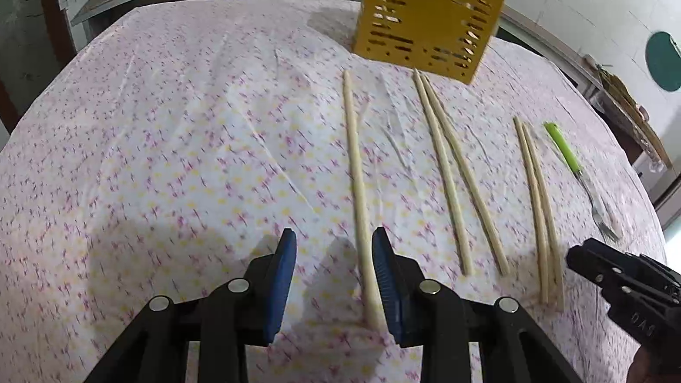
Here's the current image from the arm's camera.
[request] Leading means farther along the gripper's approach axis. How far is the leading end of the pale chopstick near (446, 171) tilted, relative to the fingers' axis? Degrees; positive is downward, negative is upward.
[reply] -36
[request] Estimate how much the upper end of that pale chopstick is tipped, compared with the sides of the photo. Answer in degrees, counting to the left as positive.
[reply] 15
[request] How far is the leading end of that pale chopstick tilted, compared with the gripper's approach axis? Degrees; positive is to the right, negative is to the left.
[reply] 3
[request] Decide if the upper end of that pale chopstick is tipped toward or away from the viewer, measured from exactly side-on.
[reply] away from the viewer
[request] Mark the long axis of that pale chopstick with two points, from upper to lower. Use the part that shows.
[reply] (413, 69) and (467, 275)
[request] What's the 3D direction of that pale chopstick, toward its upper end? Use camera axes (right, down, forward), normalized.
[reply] (0.03, -0.83, 0.56)
